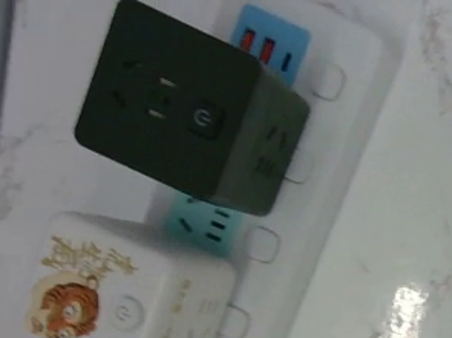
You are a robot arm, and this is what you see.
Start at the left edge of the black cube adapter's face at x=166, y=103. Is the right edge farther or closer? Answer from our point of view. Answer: Closer
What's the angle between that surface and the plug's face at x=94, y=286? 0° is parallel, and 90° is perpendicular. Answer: 1°
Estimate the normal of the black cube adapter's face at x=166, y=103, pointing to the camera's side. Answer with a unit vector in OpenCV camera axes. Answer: (-0.40, -0.17, -0.90)
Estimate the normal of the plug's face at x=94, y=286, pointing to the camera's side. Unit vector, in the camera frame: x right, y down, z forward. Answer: (-0.41, -0.17, -0.90)
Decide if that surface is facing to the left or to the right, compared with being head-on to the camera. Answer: Left
